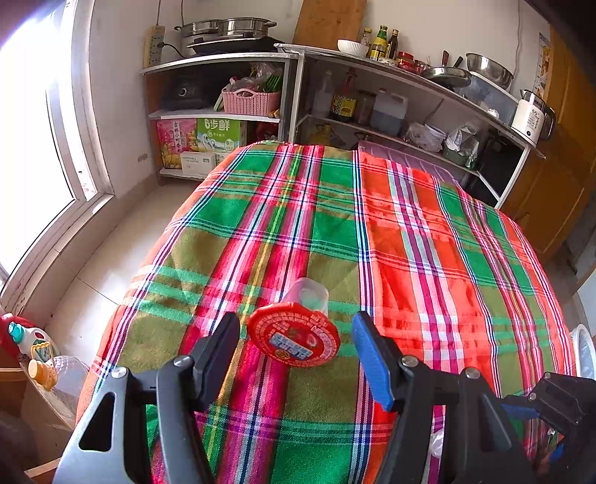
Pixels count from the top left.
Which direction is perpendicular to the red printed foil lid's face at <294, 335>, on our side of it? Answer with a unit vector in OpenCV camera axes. (-0.23, 0.40, -0.89)
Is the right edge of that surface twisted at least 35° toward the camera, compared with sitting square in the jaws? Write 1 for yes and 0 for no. 0
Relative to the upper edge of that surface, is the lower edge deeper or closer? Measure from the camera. Deeper
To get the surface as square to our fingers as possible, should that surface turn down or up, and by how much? Turn it up by 13°
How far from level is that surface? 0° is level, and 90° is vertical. 72°
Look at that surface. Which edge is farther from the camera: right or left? The left edge
